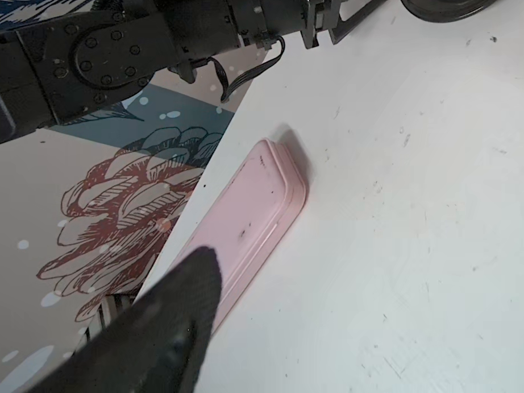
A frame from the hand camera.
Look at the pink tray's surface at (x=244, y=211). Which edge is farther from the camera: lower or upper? upper
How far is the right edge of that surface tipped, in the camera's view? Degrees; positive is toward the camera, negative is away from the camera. 56
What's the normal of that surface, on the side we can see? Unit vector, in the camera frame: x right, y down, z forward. [-0.79, -0.18, -0.58]
